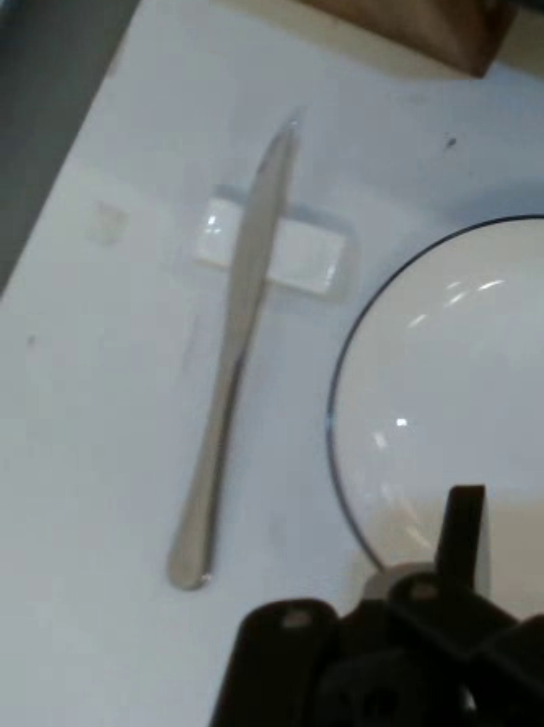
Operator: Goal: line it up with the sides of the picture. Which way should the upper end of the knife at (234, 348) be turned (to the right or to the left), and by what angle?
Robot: Turn it to the left by 11°.
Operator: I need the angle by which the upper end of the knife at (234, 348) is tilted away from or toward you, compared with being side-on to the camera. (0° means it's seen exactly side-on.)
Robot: Away from me by 2°.
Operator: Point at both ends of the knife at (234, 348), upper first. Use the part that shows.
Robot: (280, 114) and (183, 590)
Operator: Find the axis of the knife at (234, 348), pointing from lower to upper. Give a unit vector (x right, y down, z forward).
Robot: x=0.18, y=-0.98, z=0.03
